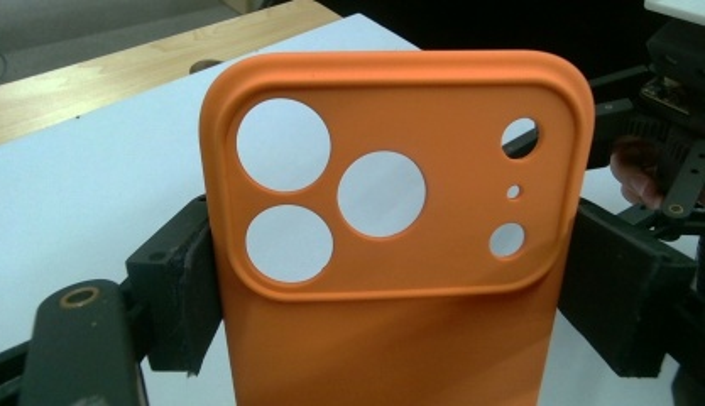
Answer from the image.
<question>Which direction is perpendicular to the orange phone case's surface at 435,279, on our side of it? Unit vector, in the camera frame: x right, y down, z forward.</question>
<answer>(0.06, 0.30, -0.95)</answer>
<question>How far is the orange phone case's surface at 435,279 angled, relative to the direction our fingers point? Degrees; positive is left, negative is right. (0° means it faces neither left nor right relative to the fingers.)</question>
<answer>-3</answer>
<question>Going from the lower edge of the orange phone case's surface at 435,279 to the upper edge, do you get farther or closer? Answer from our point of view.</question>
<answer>closer</answer>
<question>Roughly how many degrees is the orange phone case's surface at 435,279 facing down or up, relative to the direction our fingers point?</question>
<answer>0 deg</answer>
